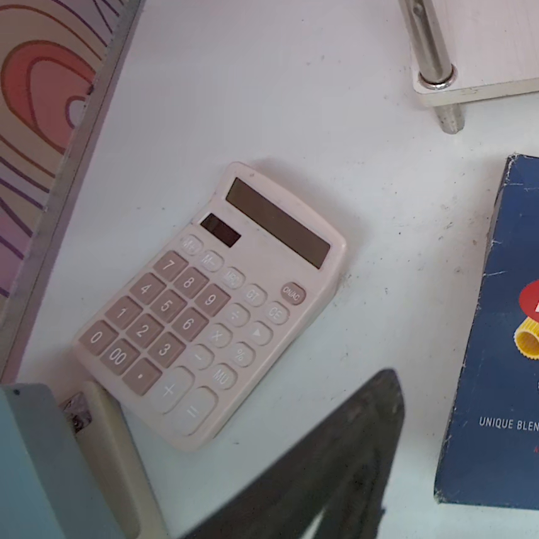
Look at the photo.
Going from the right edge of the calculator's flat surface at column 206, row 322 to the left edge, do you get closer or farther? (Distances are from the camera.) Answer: farther
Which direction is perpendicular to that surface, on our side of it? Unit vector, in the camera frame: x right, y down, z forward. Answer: [-0.54, -0.23, -0.81]
